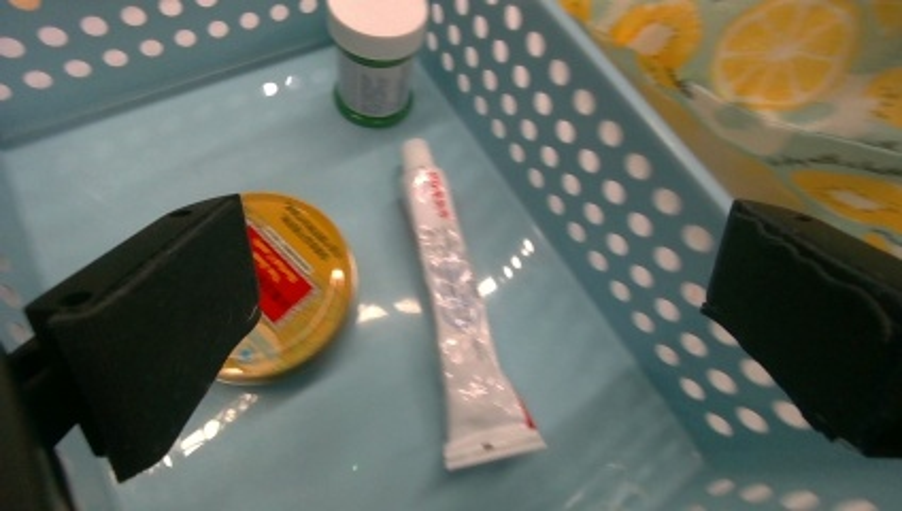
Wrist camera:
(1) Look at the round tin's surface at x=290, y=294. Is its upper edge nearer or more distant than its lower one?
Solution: More distant.
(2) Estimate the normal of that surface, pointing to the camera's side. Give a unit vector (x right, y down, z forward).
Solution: x=0.13, y=-0.37, z=-0.92
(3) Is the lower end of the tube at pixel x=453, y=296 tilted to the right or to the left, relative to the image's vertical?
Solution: Right.
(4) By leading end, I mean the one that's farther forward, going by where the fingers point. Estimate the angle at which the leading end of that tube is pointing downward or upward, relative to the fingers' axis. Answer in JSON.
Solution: {"direction": "up", "degrees": 53}
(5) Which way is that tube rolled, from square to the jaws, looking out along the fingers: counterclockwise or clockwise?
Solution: CCW.
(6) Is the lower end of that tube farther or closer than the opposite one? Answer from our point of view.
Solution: Closer.
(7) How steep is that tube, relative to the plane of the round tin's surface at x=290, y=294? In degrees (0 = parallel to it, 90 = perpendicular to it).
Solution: 0 degrees.
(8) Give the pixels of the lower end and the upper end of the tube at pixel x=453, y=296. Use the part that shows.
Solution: x=496, y=461 and x=413, y=140
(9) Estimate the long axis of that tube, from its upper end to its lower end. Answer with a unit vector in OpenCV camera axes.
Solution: x=0.24, y=0.91, z=-0.33
